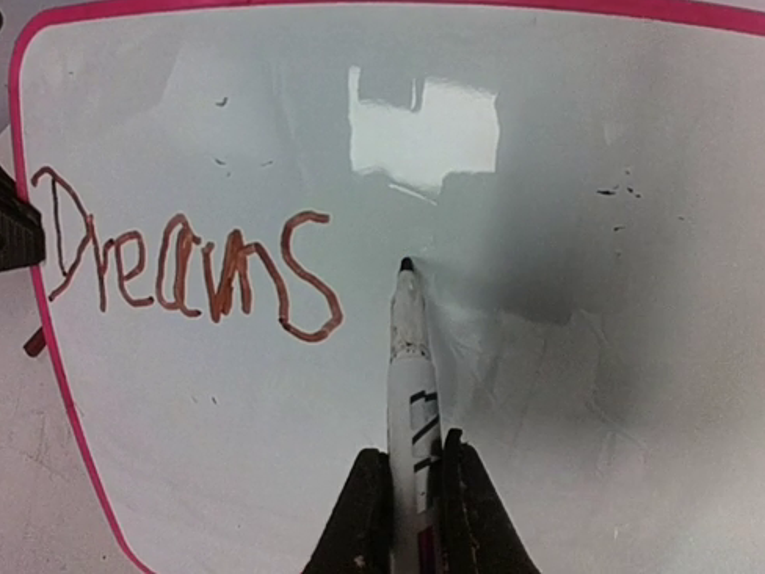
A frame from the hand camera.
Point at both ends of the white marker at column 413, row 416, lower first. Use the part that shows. column 418, row 573 and column 409, row 259
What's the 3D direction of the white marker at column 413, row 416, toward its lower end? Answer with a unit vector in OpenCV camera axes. (-0.03, 0.61, -0.79)
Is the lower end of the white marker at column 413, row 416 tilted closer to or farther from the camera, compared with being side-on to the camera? closer
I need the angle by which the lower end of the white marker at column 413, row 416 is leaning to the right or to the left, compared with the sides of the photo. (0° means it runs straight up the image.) 2 degrees right
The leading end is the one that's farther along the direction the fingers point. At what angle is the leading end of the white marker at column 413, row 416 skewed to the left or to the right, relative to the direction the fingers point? 1 degree left
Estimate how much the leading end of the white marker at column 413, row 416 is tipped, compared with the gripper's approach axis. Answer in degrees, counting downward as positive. -2
